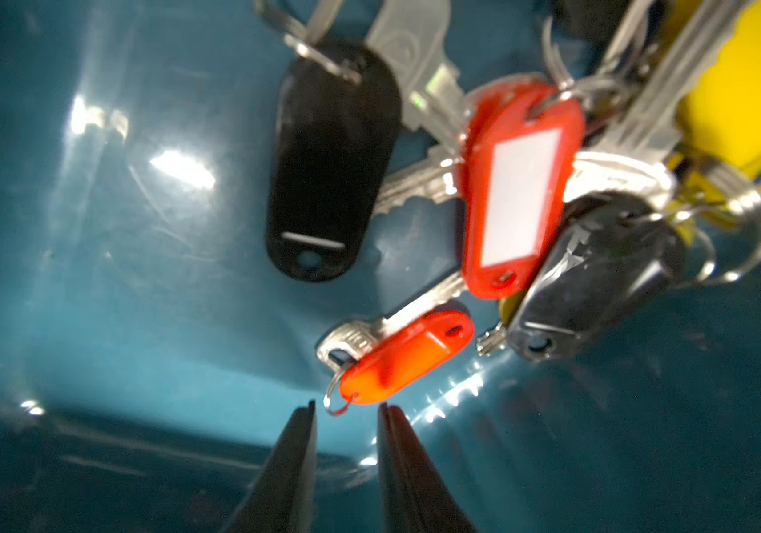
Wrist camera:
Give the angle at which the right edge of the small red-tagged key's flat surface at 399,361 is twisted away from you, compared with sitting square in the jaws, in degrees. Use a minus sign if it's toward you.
5
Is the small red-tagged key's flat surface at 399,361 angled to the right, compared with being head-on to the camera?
Yes
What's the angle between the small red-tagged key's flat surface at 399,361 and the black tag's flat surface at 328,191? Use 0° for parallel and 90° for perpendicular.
8 deg
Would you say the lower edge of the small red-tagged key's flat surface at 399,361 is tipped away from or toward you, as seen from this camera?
Away
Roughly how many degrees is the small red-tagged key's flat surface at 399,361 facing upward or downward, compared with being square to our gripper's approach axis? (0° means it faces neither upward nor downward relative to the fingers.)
2 deg down
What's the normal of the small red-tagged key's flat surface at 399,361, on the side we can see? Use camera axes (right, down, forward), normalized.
x=0.21, y=0.51, z=-0.84
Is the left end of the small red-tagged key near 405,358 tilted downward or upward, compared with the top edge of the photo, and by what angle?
33 deg down
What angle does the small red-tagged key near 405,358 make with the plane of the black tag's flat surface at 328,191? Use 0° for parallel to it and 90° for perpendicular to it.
7 deg
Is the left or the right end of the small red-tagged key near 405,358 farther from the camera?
Left
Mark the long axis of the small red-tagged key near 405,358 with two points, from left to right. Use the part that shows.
342,398 and 469,317
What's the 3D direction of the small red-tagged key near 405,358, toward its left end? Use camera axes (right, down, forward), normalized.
x=-0.81, y=0.57, z=0.13
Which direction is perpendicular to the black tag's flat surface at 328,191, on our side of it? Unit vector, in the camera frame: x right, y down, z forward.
x=0.16, y=0.62, z=-0.76
